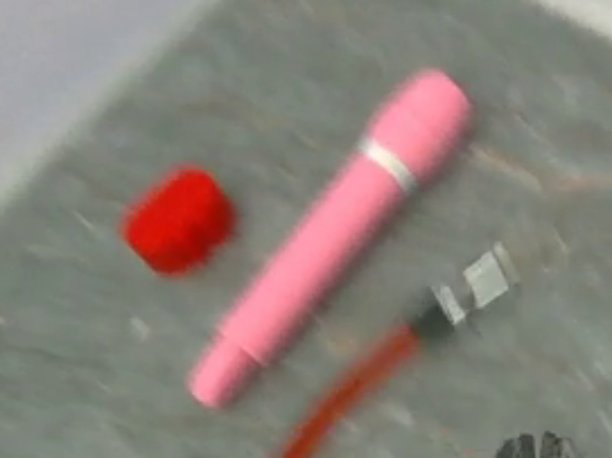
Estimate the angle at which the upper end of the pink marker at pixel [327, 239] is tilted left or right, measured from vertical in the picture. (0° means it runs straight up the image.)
39° right.
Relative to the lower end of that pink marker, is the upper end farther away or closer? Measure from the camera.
Farther away.
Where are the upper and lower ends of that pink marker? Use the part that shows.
[453, 81] and [199, 400]
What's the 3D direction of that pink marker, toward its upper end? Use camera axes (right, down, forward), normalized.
[0.61, -0.77, 0.18]
